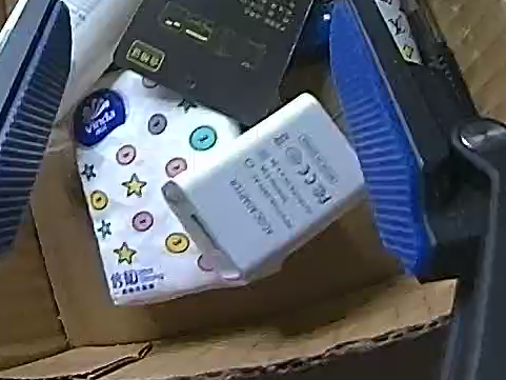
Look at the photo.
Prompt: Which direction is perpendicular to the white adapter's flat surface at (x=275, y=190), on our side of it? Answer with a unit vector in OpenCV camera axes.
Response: x=0.31, y=-0.14, z=-0.94

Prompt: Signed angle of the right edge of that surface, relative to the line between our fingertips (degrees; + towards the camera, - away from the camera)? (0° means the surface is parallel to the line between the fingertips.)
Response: -13

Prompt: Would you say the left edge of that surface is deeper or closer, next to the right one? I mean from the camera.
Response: closer

